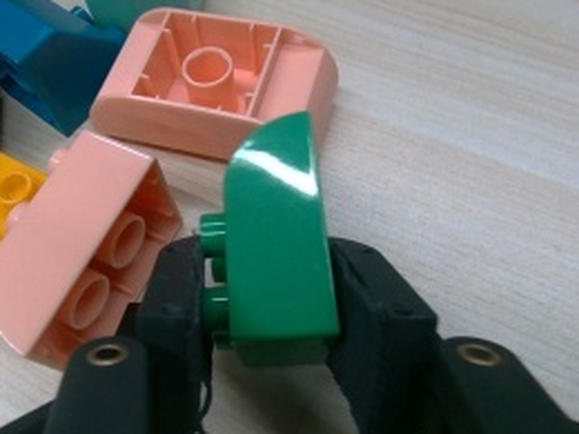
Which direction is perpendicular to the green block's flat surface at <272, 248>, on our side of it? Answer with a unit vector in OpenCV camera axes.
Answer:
(0.01, -0.32, -0.95)
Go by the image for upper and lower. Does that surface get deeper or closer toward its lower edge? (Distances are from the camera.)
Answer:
closer
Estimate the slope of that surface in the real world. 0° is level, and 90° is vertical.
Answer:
8 deg
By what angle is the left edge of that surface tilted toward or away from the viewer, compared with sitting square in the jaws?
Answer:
away from the viewer by 7 deg
